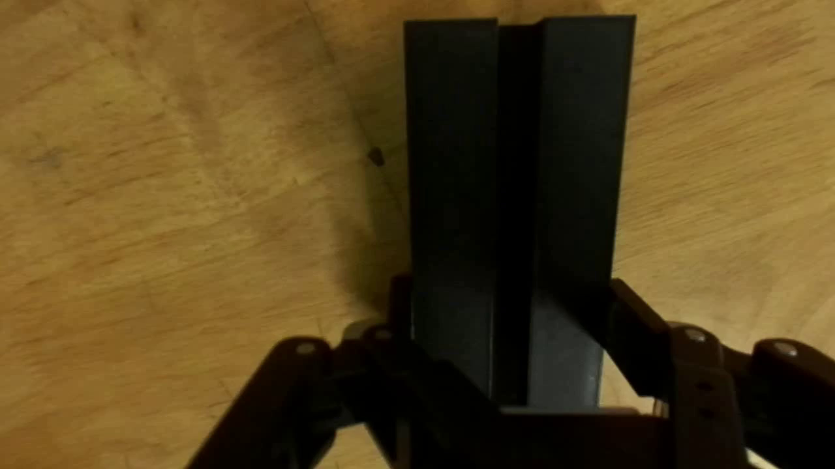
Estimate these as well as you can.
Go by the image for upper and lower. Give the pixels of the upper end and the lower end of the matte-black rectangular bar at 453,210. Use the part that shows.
454,19 and 453,392

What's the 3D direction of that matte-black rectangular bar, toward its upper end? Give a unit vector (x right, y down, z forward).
[-0.02, -0.95, -0.31]

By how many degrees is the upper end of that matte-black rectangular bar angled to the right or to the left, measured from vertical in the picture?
0 degrees

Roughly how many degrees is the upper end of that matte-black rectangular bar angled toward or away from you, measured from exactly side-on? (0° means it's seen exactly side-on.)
18 degrees toward

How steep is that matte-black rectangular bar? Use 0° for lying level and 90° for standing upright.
1 degree

